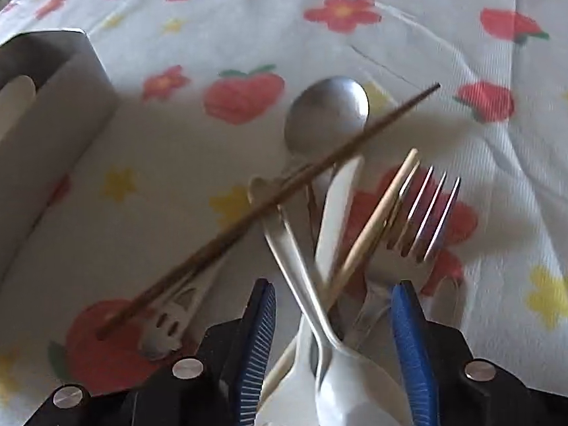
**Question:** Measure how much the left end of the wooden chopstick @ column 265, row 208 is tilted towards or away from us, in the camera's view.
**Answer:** towards by 11 degrees

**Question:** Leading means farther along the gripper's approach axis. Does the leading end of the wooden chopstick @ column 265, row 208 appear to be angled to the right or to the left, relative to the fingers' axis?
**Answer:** right

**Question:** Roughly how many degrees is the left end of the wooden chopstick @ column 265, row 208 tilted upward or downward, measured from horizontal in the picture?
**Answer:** down by 37 degrees

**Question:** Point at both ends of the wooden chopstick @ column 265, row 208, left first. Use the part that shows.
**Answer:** column 97, row 336 and column 438, row 83

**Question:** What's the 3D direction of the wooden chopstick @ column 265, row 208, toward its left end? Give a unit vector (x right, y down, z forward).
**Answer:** (-0.79, 0.59, -0.17)

